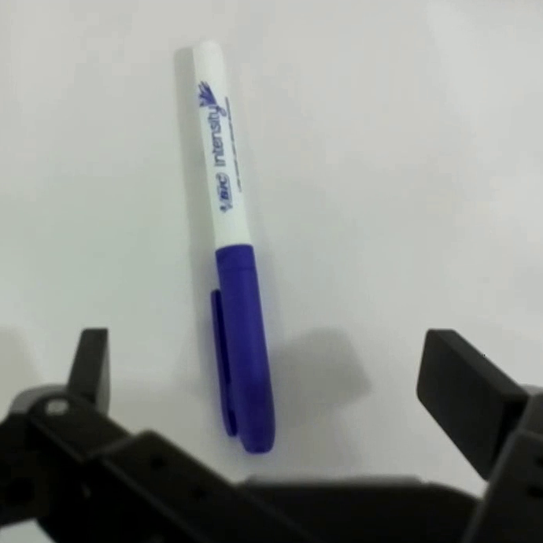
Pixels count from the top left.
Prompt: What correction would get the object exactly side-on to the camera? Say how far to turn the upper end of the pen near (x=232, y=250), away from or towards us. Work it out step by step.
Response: Ends: upper (x=208, y=41); lower (x=254, y=452)
Axis, lower to upper (right, down, forward): x=-0.12, y=-0.98, z=0.13
Result: turn it 11° towards us

